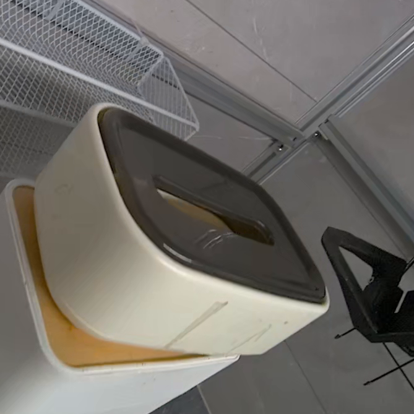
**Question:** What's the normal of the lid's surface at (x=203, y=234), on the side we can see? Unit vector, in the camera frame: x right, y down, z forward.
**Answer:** [0.69, -0.64, -0.34]

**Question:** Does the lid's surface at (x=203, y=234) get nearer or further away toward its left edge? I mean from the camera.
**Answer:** nearer

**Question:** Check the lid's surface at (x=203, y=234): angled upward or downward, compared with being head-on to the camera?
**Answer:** up

